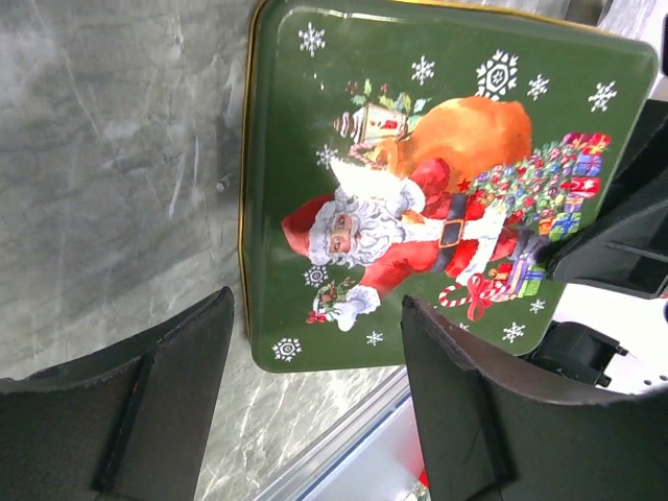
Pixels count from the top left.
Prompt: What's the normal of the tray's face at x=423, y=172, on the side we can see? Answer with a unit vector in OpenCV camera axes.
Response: x=0.25, y=0.49, z=-0.83

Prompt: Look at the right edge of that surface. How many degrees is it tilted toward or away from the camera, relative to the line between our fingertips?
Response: Away by 15°

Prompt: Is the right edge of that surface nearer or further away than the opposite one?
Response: Further away

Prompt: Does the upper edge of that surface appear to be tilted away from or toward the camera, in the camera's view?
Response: Toward

